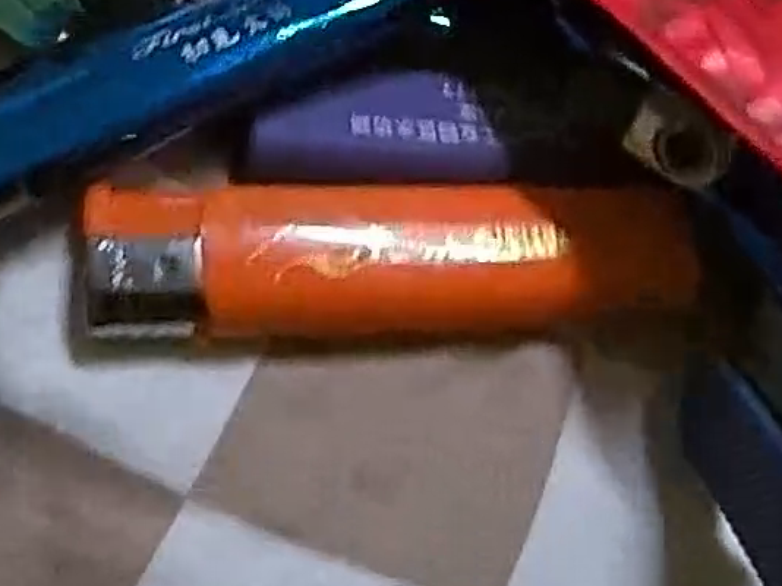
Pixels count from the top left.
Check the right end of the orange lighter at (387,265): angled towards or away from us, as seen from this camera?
Away
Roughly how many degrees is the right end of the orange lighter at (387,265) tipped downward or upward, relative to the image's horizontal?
1° up
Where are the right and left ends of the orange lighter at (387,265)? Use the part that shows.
(701,250) and (72,265)
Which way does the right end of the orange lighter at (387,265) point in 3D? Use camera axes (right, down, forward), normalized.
x=0.97, y=-0.03, z=0.26
